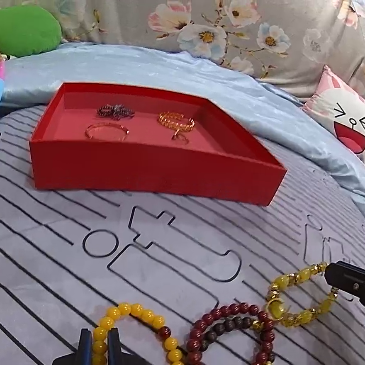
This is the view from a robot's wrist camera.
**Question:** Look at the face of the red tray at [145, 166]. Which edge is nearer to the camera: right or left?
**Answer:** The left edge.

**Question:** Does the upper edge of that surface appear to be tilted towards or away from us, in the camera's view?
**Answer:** Towards us.

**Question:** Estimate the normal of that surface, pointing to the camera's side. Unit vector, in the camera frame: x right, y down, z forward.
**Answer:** (0.24, 0.59, -0.77)

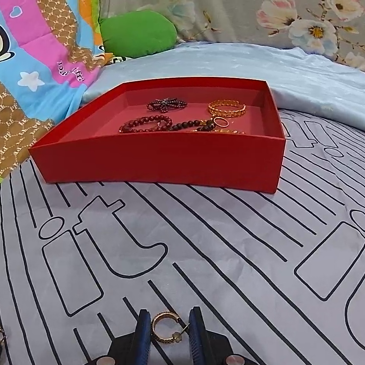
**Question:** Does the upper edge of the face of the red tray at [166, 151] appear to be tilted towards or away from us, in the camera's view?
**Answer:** Towards us.

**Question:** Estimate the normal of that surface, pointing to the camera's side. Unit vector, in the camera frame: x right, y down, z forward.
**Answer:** (-0.23, 0.62, -0.75)

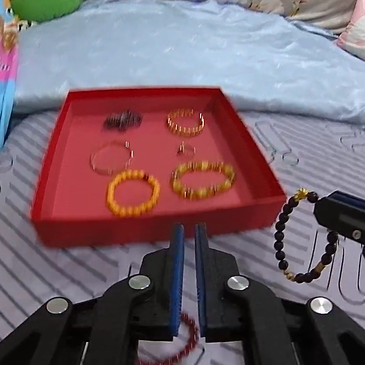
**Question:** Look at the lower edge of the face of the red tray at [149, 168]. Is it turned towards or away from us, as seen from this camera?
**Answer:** Towards us.

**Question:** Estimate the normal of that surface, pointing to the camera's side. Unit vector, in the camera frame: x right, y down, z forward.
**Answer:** (0.09, -0.69, -0.72)

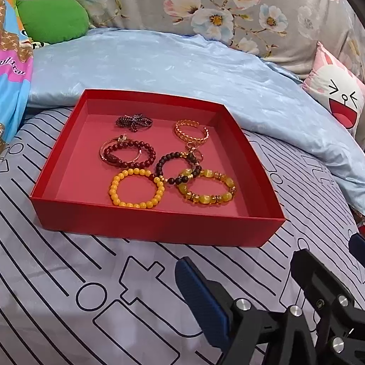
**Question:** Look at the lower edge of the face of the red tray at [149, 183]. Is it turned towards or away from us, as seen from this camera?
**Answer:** Towards us.

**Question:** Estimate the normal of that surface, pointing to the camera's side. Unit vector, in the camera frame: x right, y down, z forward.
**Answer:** (0.24, -0.70, -0.67)

